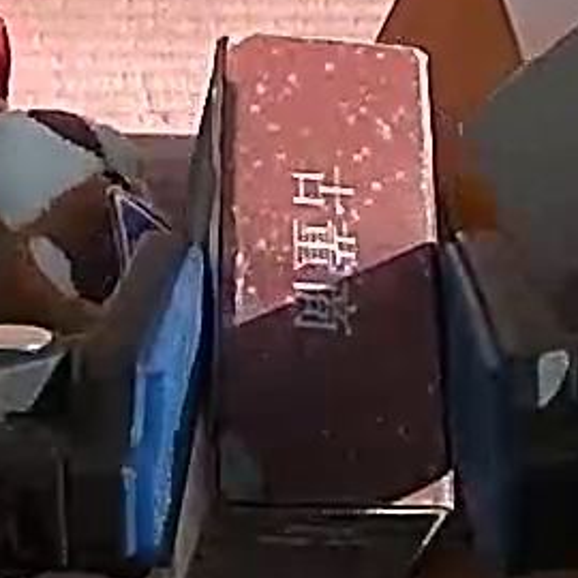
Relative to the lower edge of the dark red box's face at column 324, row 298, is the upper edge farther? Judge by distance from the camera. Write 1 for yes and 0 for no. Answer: 1
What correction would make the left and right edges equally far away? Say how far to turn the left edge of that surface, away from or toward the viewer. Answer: turn it away from the viewer by 4 degrees
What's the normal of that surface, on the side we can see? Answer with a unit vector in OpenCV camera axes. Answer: x=0.04, y=-0.45, z=-0.89
